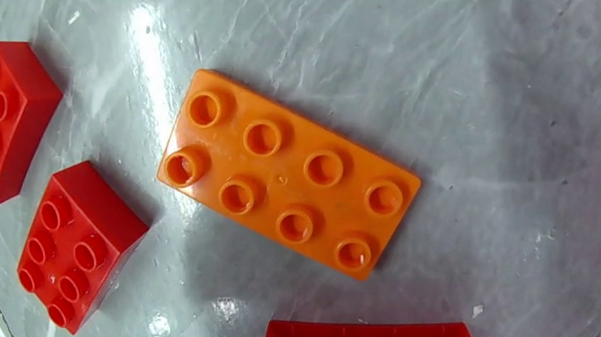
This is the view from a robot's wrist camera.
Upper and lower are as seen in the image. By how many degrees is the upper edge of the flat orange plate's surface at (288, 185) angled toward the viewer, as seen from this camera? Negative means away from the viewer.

13

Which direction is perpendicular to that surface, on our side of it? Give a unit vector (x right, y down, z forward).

(-0.08, 0.17, -0.98)

